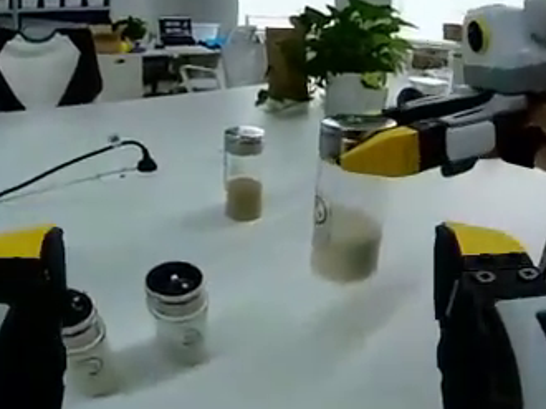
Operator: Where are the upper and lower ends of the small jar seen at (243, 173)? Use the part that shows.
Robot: (244, 126) and (243, 221)
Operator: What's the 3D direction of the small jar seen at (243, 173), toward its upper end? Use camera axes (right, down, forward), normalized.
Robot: [0.04, -0.87, -0.50]
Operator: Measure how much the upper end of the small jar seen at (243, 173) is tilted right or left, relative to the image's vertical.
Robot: 1° right.
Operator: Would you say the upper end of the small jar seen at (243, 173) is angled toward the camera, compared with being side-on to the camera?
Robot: Yes.
